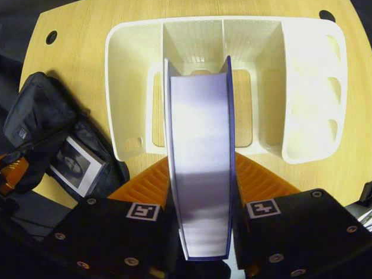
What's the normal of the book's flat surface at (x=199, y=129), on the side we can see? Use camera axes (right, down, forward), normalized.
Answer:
(-0.08, 0.16, -0.98)
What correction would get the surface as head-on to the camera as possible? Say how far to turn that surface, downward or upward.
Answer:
Turn it 6 degrees up
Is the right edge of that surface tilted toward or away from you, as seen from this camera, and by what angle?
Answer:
1 degree toward
